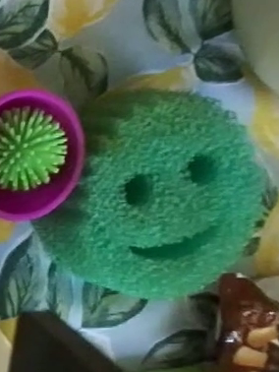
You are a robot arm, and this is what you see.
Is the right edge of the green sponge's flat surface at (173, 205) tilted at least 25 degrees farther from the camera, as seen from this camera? Yep.
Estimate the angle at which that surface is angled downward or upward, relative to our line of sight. 11 degrees down.
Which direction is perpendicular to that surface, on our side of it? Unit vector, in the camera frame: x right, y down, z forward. (0.62, 0.12, -0.77)
